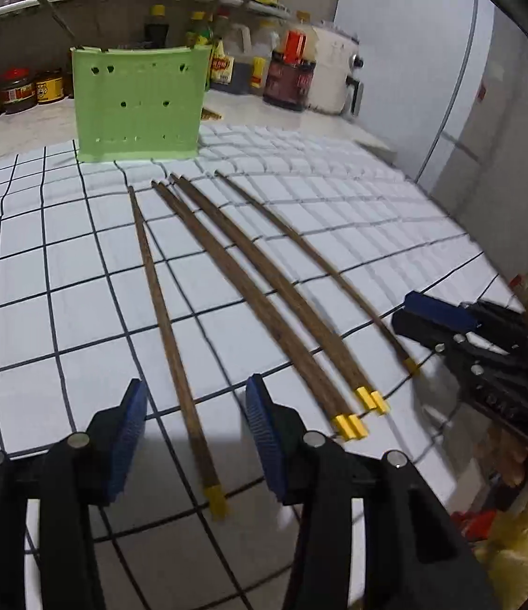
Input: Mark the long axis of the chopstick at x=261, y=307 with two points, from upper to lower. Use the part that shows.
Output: x=153, y=179 and x=358, y=442
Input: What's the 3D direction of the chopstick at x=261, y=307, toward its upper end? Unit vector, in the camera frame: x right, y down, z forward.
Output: x=-0.58, y=-0.72, z=0.38
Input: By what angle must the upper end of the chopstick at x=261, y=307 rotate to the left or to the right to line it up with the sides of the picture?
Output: Turn it 38 degrees right.
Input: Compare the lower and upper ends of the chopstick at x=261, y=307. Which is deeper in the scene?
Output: Upper.
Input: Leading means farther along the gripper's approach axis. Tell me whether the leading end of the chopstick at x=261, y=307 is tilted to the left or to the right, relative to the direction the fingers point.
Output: Left.
